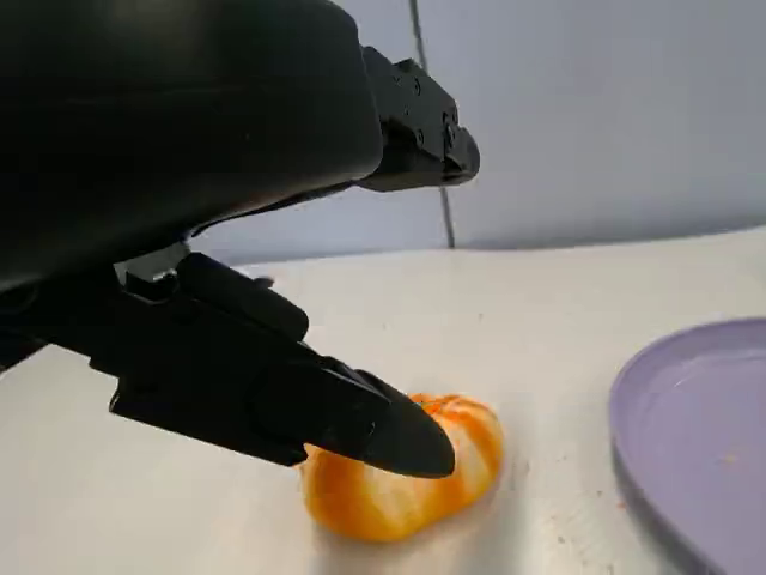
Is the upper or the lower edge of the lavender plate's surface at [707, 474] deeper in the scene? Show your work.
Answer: Normal (right, down, forward): x=-0.22, y=-0.87, z=-0.45
Result: Upper.
